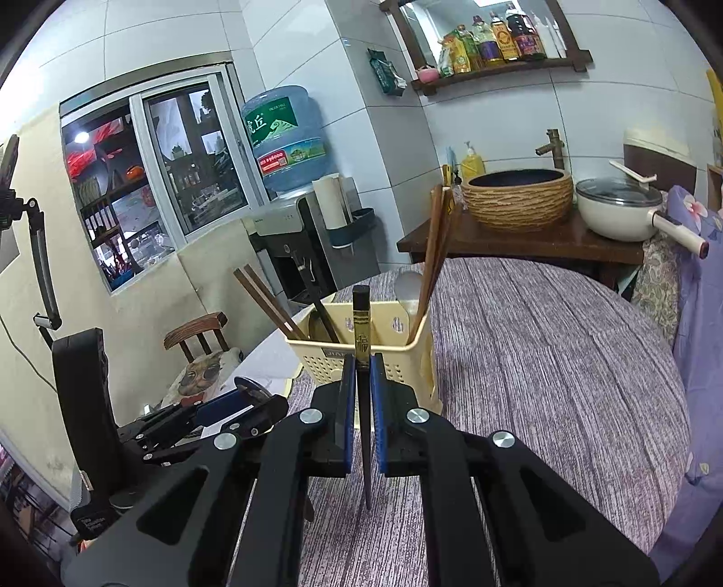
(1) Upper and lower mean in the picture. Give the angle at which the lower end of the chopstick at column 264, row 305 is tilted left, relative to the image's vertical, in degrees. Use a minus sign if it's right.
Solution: -40
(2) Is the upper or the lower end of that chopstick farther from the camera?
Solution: The lower end.
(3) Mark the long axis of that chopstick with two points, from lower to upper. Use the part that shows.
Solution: column 294, row 340 and column 235, row 269
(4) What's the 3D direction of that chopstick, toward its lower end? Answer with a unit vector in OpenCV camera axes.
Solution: [0.55, 0.76, 0.34]
